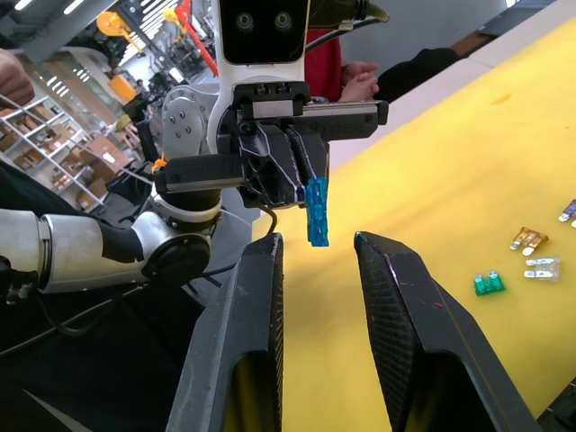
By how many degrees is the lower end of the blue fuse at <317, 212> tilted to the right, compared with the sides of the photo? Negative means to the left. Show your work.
Ends: lower <318, 246>; upper <316, 177>
Result: 1
